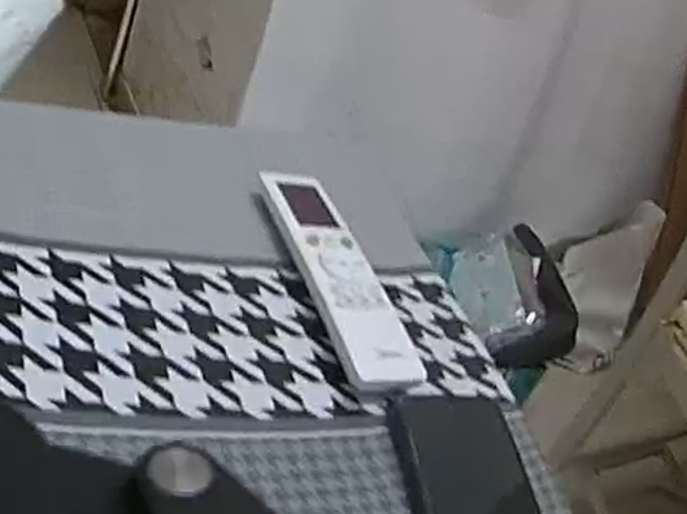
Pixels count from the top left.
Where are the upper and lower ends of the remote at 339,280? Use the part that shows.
277,164 and 394,398
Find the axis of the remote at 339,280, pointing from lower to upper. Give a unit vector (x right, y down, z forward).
[-0.38, -0.63, 0.68]
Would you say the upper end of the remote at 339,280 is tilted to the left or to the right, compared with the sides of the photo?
left
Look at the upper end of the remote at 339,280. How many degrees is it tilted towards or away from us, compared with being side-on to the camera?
away by 43°
